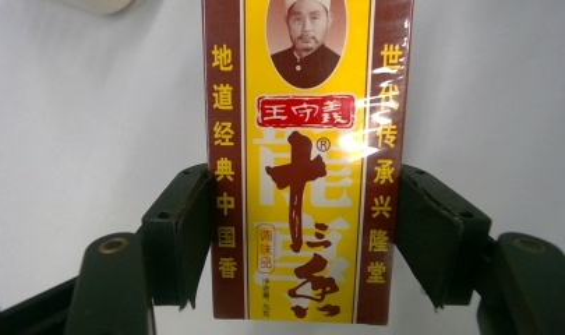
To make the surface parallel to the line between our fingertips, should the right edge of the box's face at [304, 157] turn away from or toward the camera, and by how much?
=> turn it 4 deg away from the camera
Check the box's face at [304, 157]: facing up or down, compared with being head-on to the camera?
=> down
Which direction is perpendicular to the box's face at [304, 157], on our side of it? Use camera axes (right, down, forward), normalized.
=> x=-0.03, y=0.18, z=-0.98
